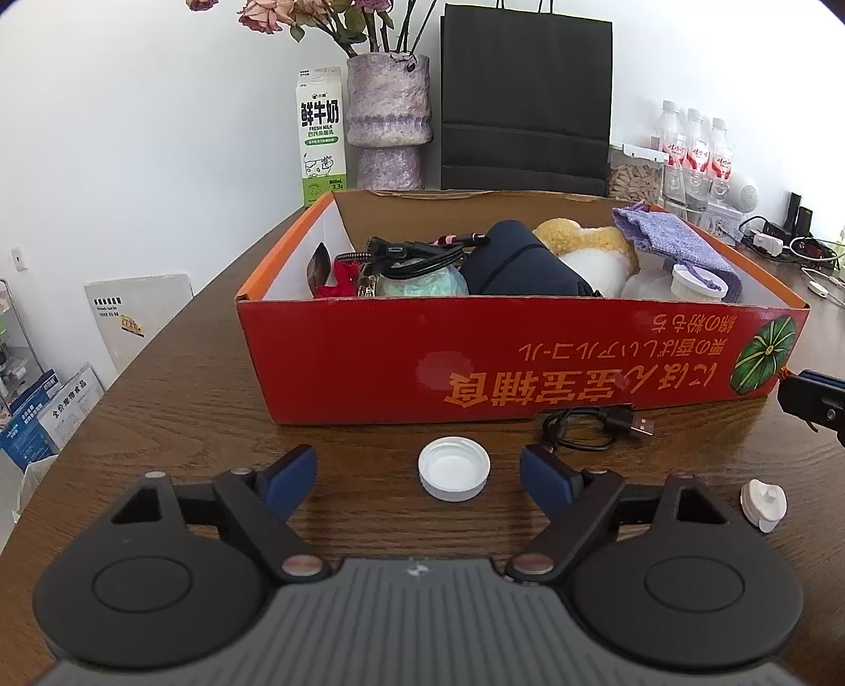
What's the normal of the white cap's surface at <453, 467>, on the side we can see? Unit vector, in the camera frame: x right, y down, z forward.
x=-0.02, y=-0.80, z=-0.60
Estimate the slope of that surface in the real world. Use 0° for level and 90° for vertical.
3 deg
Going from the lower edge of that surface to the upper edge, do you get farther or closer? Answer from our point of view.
farther
